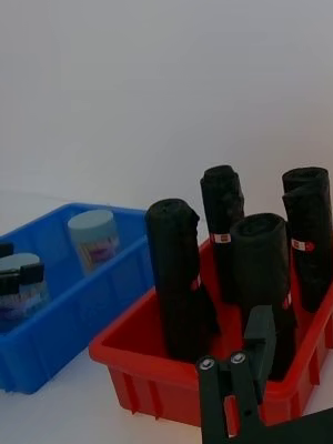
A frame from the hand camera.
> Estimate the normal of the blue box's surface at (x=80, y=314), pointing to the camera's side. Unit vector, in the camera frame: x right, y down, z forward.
[0.80, 0.19, -0.57]
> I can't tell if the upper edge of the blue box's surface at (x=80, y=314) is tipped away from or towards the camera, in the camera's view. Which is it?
Towards.
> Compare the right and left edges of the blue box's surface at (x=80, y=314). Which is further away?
Right.
